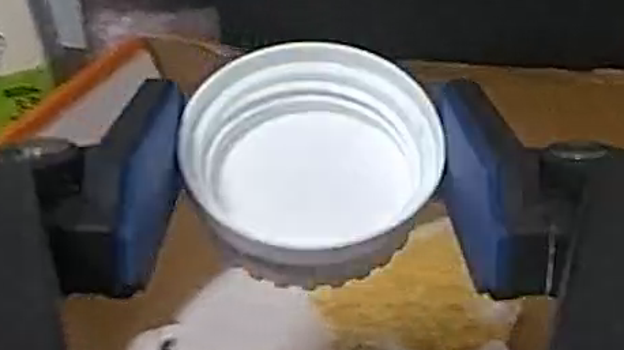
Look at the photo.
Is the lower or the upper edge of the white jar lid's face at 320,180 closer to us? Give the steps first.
Normal (right, down, forward): (-0.01, -0.49, -0.87)
Result: the lower edge
